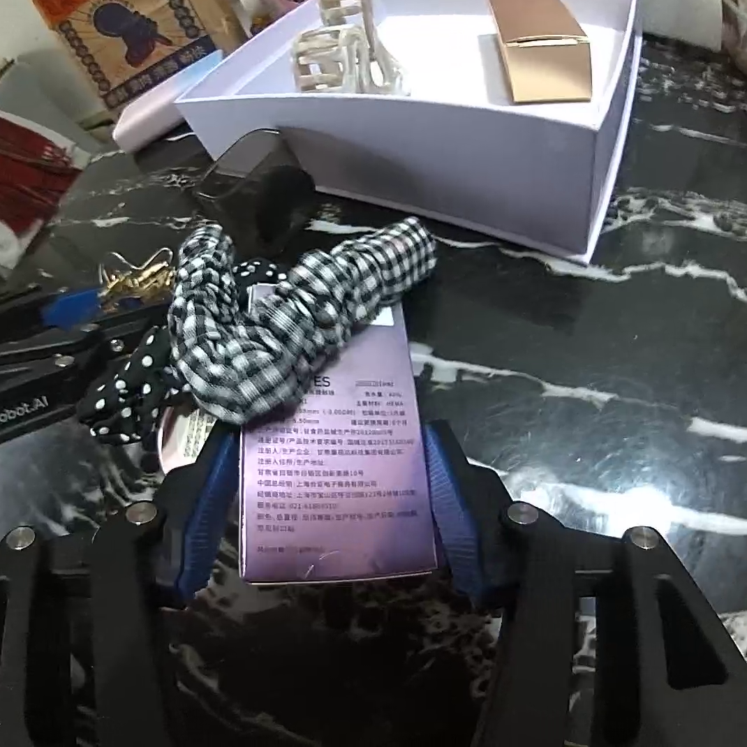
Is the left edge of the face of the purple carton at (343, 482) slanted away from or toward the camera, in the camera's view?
Toward
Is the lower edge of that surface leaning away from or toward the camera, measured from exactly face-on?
Toward
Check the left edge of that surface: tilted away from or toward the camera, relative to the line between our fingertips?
Toward
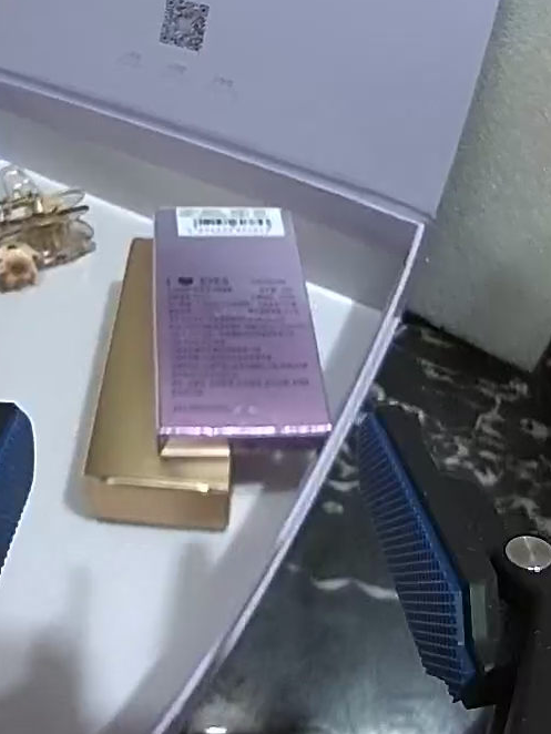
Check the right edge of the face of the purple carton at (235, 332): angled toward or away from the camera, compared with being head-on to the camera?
Away
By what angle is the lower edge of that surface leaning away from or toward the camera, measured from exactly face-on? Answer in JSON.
{"direction": "toward", "degrees": 35}
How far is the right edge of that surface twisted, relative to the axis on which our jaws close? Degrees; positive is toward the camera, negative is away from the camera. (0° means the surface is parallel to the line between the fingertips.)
-4
